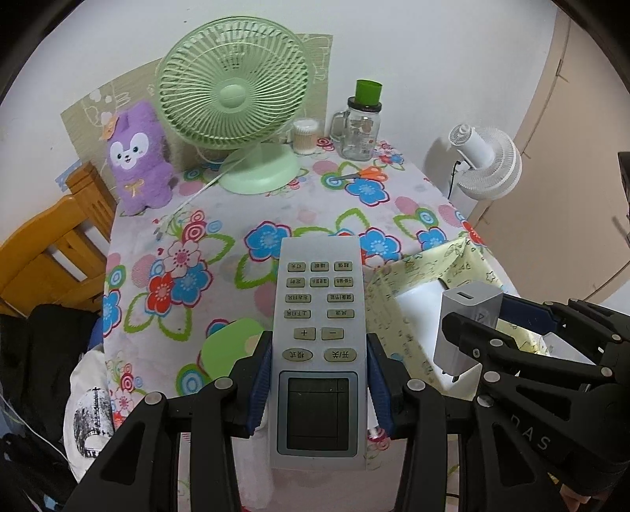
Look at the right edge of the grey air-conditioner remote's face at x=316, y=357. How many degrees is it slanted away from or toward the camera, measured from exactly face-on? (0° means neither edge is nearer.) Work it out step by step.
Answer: Normal (right, down, forward): x=-0.06, y=-0.51, z=-0.86
Result: Toward the camera by 3 degrees
